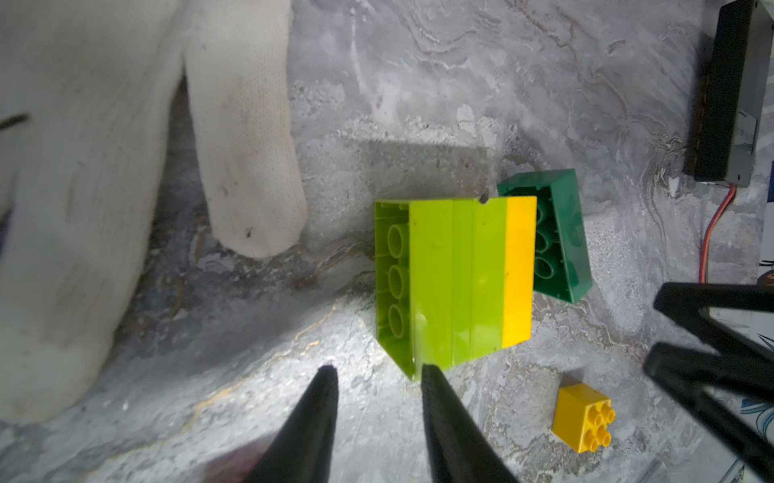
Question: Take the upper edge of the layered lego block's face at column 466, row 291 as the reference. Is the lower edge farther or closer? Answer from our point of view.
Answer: farther

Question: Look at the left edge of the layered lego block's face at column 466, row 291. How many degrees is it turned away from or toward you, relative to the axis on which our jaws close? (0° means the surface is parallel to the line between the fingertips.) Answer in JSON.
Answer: {"direction": "toward", "degrees": 26}

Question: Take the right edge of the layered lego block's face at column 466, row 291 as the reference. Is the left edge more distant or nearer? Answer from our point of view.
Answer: nearer

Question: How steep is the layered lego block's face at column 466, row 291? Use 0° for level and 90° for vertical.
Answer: 3 degrees

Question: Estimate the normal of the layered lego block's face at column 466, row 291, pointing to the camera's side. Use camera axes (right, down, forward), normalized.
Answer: x=0.46, y=0.09, z=-0.89

